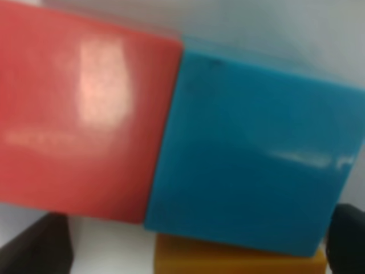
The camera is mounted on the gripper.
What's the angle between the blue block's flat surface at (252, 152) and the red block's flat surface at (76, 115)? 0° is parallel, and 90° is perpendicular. 1 deg
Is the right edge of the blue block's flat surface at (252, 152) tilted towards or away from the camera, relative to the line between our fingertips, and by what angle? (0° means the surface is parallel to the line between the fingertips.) 1 deg towards the camera
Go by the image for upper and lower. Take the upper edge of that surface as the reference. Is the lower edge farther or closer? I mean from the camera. Farther
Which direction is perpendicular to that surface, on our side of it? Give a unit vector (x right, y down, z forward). (0.01, 0.31, -0.95)
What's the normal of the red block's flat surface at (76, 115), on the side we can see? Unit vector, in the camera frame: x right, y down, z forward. (0.03, 0.31, -0.95)
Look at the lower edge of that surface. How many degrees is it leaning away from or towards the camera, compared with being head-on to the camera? 15 deg away from the camera
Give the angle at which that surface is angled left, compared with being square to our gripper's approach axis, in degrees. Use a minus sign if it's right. 0
